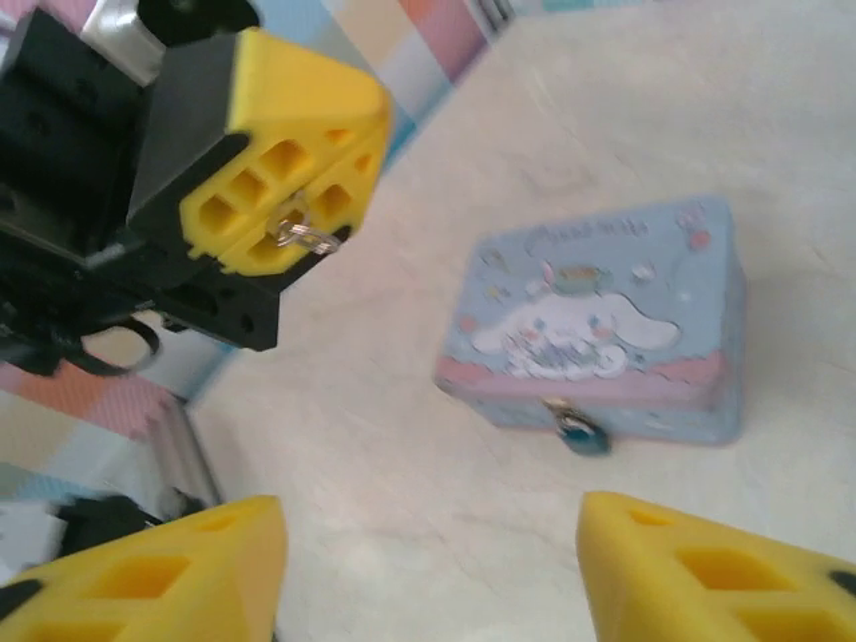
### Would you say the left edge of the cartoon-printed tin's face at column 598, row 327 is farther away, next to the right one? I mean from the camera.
yep

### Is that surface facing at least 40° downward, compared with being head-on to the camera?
nope

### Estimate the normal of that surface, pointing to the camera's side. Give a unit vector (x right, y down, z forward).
(-0.56, -0.50, -0.66)

